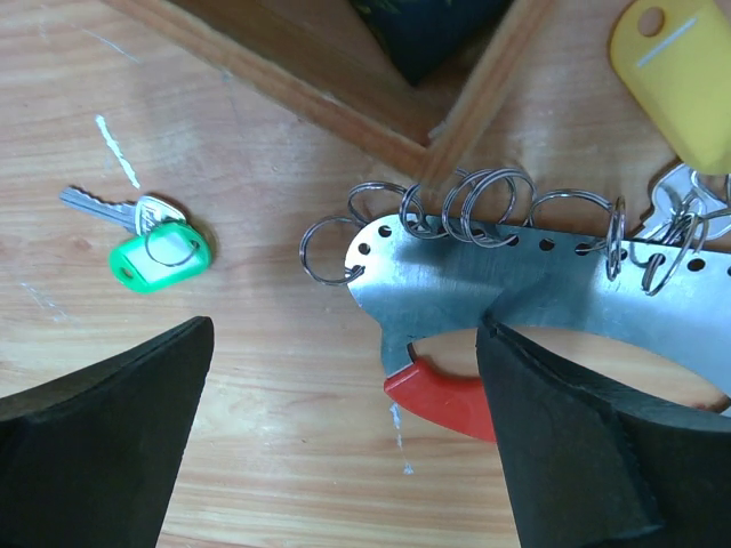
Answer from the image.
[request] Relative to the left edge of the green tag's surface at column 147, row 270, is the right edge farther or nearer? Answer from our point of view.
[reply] Nearer.
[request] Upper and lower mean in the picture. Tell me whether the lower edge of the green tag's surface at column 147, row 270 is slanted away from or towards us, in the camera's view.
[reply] Away from us.
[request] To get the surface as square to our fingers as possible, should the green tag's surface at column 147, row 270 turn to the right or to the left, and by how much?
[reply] Turn it 16° to the right.
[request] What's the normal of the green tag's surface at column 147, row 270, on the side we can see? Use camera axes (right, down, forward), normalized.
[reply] [-0.25, 0.51, -0.82]
